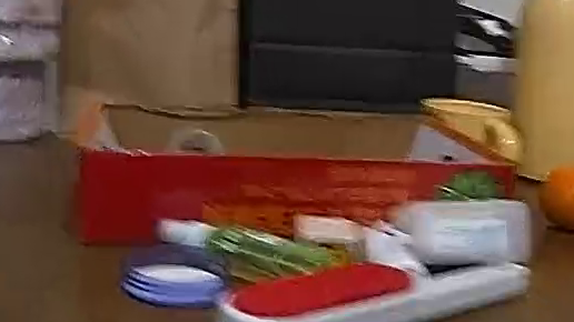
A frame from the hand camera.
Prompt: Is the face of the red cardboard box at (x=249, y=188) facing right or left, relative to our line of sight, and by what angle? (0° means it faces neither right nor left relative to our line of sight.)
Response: Right by 7°

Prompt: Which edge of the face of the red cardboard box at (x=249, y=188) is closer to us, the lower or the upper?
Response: The upper edge

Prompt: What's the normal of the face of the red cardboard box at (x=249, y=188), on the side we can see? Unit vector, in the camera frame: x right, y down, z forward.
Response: (0.17, 0.26, -0.95)

